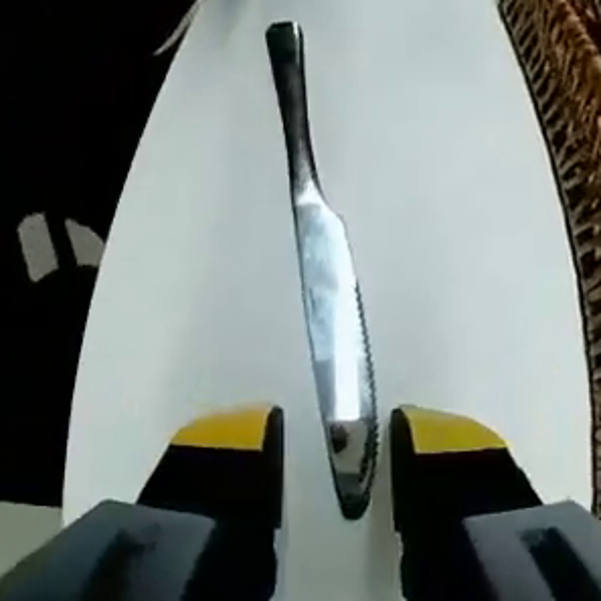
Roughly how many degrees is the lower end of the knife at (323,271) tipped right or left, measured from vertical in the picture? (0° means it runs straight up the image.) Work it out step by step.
Ends: lower (369,516); upper (280,22)
Result: right by 10 degrees
